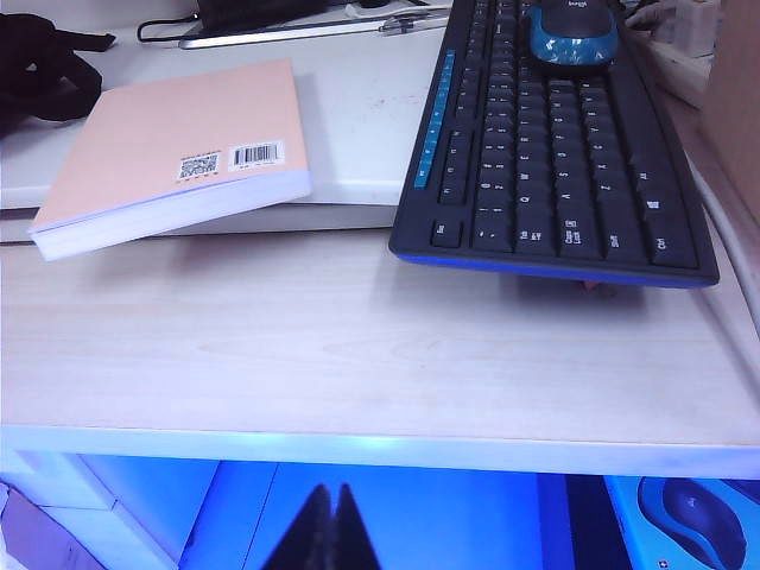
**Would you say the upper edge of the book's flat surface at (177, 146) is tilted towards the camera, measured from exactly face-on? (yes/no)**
no

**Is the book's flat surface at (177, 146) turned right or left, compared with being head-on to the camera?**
left

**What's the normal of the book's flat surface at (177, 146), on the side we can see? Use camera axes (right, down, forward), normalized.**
x=-0.12, y=-0.75, z=-0.65

